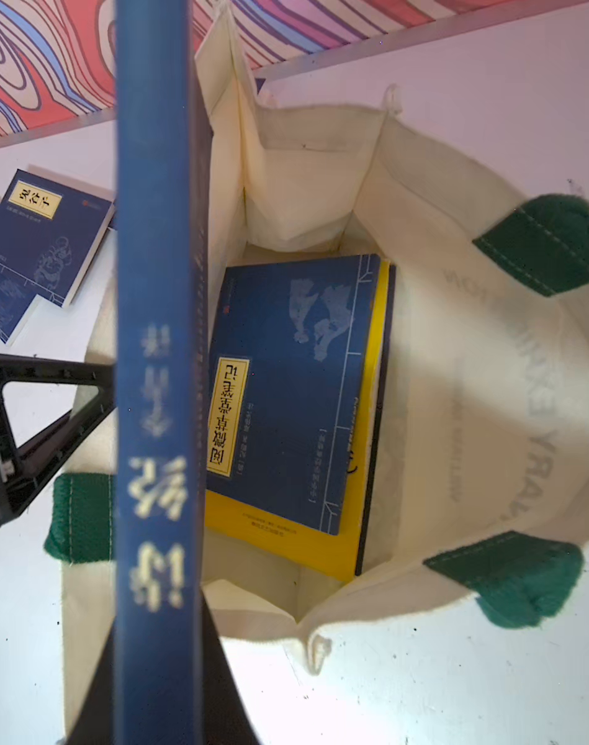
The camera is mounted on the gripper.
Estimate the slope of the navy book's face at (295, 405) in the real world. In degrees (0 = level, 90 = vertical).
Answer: 5°.
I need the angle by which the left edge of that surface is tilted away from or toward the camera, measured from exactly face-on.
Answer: 11° away.
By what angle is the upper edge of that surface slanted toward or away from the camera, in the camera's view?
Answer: 5° away.
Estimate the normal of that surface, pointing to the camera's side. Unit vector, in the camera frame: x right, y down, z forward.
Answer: [-0.19, -0.15, -0.97]
